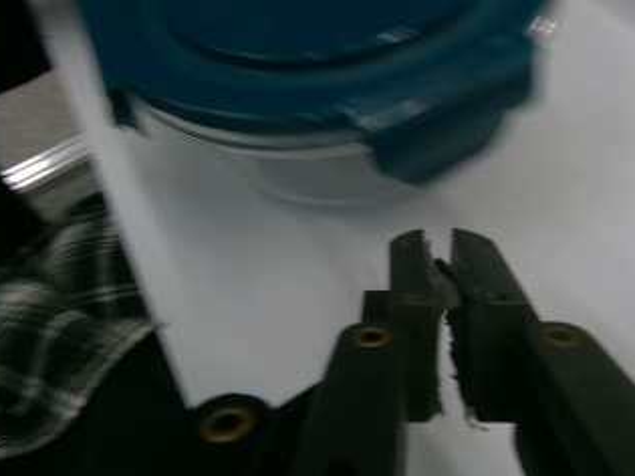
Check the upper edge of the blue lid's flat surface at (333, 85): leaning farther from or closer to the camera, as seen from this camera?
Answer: Farther from the camera
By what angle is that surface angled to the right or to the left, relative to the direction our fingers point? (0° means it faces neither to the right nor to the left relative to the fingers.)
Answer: 8° to the left
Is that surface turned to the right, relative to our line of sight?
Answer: No
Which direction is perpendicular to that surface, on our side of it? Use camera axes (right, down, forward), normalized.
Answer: x=-0.26, y=-0.43, z=-0.86
